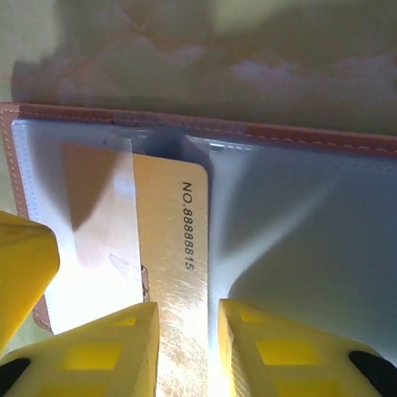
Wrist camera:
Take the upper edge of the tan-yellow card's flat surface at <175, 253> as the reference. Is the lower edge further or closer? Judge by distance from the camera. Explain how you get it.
Normal (right, down, forward): [-0.41, 0.38, -0.83]
Result: further
